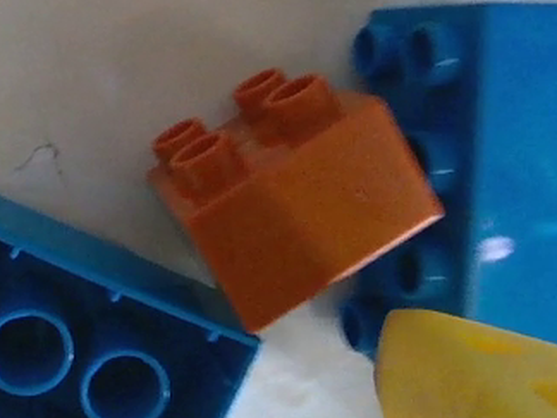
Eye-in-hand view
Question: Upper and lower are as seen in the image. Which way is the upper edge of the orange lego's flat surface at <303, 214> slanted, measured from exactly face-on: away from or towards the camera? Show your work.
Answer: Normal (right, down, forward): [0.31, 0.20, -0.93]
Result: Towards

